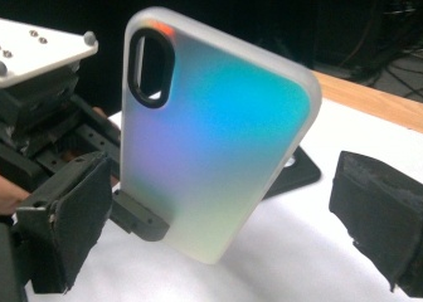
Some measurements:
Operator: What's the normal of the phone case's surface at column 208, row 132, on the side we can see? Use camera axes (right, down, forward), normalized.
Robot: [-0.36, 0.58, -0.74]
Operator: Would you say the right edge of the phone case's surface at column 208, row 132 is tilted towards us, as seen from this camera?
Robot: yes
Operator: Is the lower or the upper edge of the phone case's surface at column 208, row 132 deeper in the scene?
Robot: lower
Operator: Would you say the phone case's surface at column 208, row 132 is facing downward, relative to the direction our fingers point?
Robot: yes
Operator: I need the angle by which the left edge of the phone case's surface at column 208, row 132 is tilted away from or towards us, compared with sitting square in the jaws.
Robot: 24 deg away
